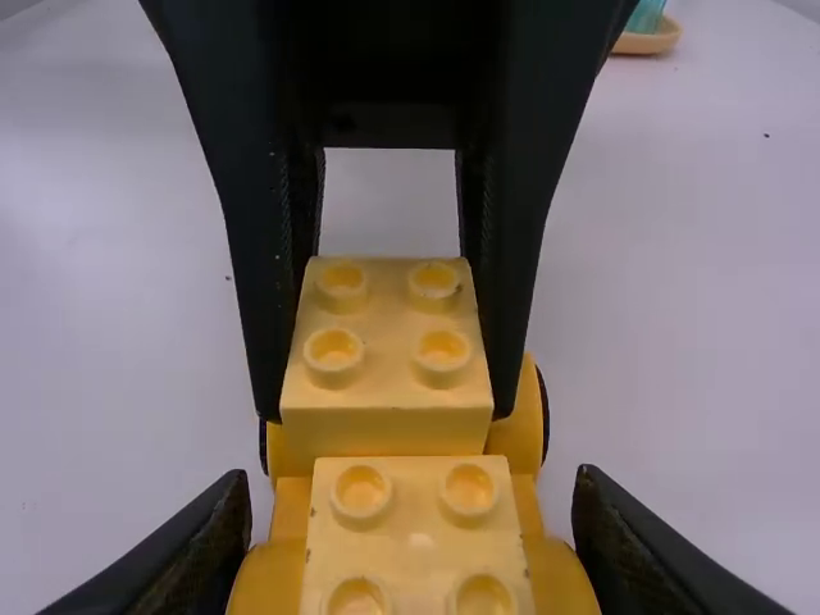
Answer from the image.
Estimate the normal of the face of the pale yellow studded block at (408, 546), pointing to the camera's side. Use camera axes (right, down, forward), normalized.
(0.01, -0.70, -0.71)

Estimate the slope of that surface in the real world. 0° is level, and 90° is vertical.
2°.

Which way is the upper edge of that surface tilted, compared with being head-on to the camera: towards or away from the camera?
Away from the camera.

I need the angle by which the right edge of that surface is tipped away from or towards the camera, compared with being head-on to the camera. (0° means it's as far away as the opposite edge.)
0°.

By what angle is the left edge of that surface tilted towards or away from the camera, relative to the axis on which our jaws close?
Towards the camera by 1°.

